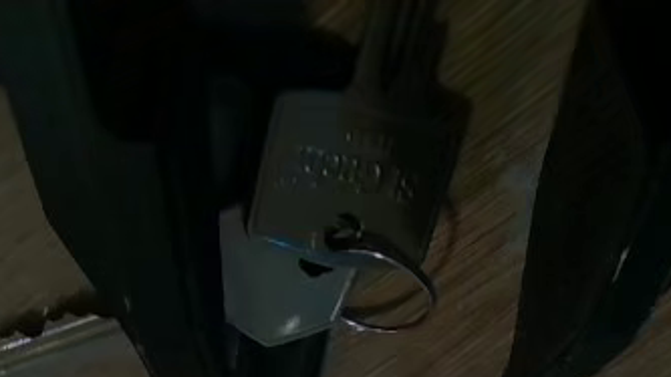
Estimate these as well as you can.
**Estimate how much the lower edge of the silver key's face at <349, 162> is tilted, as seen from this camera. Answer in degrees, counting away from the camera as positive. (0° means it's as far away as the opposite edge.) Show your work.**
Normal (right, down, forward): (0.35, 0.13, -0.93)
Result: 6

